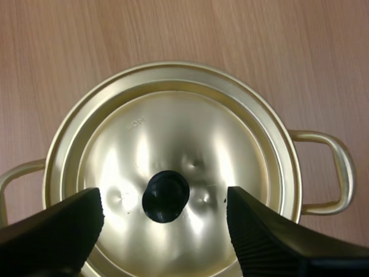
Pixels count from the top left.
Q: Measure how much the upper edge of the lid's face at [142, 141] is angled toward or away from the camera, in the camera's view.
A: Away by 1°.
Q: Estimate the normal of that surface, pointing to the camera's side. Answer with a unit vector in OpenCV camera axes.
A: [-0.02, -0.04, -1.00]
